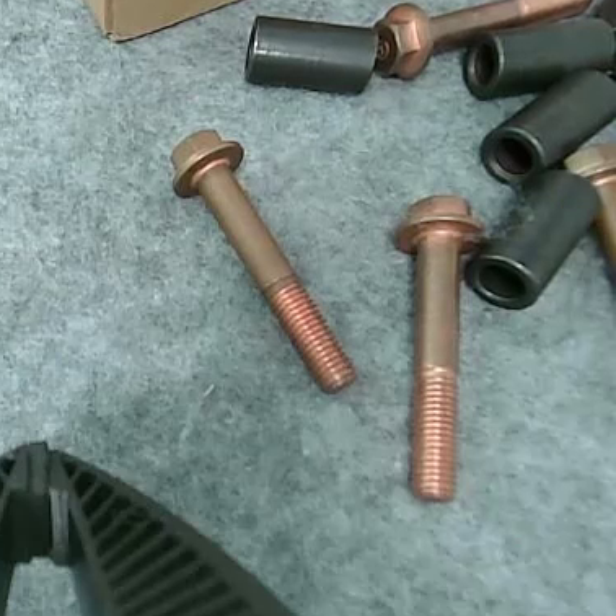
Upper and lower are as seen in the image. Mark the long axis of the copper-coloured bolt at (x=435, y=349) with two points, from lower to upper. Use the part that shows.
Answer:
(x=433, y=501) and (x=438, y=197)
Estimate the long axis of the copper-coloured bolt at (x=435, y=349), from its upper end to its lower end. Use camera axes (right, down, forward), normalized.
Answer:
[-0.06, 0.92, -0.39]
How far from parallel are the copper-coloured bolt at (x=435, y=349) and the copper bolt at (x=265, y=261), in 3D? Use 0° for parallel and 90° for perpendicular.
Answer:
35 degrees.
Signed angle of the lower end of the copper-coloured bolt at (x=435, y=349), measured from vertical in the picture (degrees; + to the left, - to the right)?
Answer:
1
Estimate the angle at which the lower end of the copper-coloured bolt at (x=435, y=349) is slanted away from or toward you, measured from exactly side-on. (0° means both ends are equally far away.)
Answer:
Toward by 21 degrees.
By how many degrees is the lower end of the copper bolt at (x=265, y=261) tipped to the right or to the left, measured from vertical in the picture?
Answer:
Right by 32 degrees.
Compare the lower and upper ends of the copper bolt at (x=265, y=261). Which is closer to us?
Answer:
Lower.
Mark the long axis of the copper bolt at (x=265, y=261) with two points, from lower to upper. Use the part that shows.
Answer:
(x=343, y=387) and (x=188, y=137)
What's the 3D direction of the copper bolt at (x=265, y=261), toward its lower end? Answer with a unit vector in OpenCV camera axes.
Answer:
[0.51, 0.84, -0.21]
